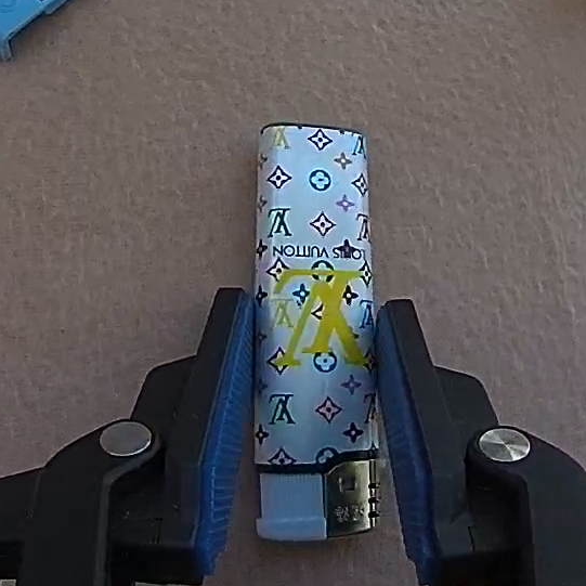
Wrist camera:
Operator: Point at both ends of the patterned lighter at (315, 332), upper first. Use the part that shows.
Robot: (309, 123) and (320, 539)
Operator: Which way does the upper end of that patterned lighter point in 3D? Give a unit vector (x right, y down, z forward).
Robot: [-0.02, -0.98, 0.21]
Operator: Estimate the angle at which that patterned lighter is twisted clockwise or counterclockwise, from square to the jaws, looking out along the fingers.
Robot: 2 degrees counterclockwise
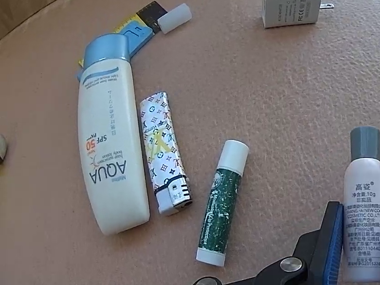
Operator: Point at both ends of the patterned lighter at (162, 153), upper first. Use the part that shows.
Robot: (152, 93) and (178, 212)
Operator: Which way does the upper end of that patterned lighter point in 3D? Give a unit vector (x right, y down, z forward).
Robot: [-0.24, -0.83, 0.51]
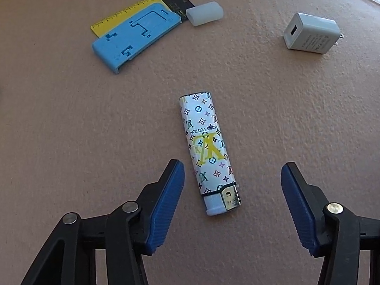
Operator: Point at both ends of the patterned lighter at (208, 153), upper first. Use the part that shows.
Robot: (193, 93) and (224, 213)
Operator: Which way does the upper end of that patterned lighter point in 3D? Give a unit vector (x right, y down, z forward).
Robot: [-0.21, -0.95, 0.23]
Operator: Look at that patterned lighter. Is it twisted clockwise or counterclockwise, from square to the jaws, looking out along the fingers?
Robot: Counterclockwise
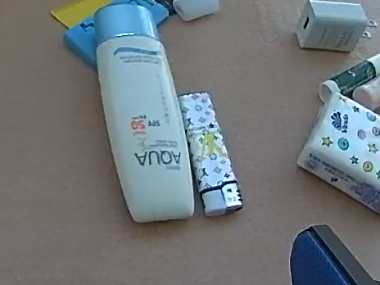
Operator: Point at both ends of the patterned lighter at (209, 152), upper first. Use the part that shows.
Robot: (192, 92) and (224, 213)
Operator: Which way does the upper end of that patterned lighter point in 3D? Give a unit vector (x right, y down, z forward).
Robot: [-0.22, -0.85, 0.47]
